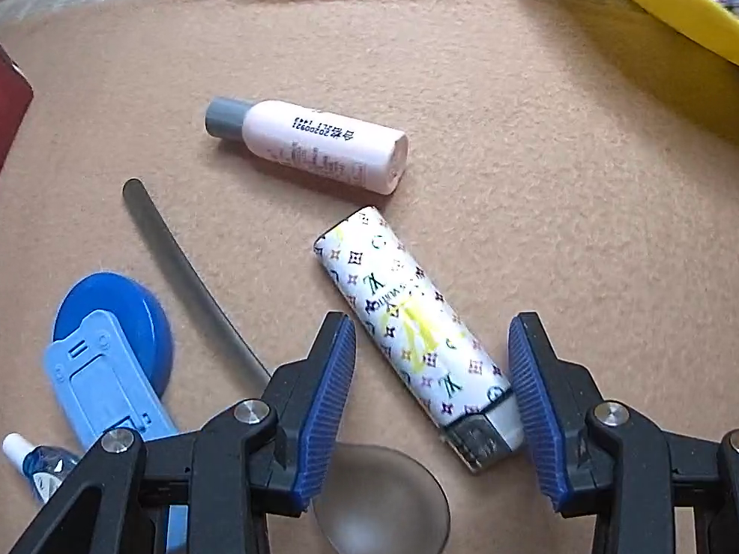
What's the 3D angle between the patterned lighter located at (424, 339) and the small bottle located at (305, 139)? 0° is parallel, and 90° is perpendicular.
35°
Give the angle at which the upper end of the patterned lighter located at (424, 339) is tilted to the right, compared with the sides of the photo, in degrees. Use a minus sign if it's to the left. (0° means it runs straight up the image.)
-35
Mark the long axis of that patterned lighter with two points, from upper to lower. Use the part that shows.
(344, 219) and (508, 456)
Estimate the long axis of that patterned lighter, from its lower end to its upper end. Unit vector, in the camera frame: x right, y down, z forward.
x=-0.52, y=-0.81, z=0.28
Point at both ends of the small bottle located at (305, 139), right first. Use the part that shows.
(404, 169) and (206, 109)
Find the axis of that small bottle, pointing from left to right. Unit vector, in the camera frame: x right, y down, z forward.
x=0.89, y=0.34, z=-0.29
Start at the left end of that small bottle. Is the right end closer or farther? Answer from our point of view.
closer
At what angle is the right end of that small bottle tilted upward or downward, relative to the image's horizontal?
down by 17°
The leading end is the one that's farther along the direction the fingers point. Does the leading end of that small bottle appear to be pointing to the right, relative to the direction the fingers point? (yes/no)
no
